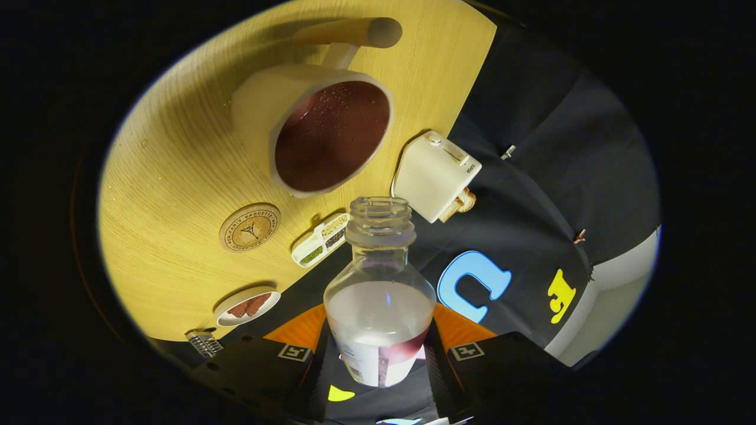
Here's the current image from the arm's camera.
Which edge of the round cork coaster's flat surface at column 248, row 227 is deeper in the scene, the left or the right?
Right
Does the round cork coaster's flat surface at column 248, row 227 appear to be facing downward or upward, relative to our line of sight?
Down
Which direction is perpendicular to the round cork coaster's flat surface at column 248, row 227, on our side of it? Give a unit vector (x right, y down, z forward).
[0.76, 0.58, -0.28]
